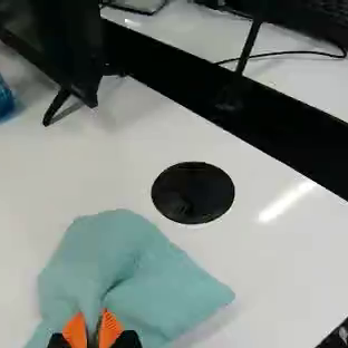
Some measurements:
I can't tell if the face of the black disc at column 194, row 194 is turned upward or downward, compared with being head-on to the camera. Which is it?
up
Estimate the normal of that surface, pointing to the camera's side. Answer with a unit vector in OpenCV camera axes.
x=0.05, y=-0.70, z=-0.71
